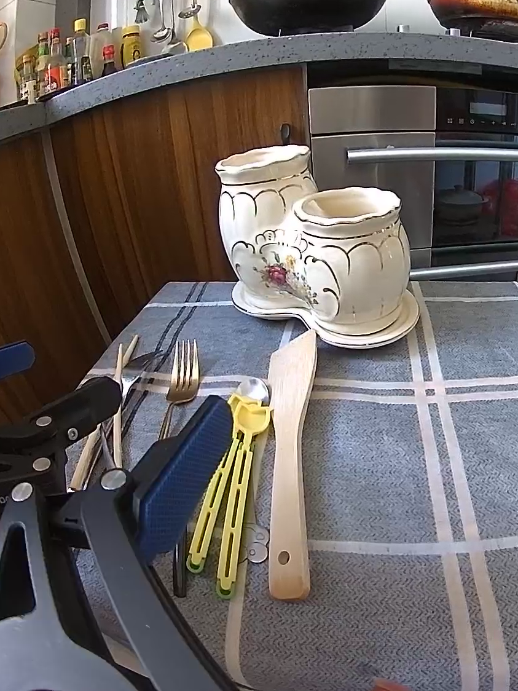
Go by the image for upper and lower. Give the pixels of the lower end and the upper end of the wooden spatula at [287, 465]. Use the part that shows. [290, 600] and [292, 329]
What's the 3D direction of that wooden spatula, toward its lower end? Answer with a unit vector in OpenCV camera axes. x=-0.11, y=0.63, z=-0.77
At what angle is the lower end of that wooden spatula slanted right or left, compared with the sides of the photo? 0 degrees
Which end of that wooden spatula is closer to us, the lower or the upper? lower
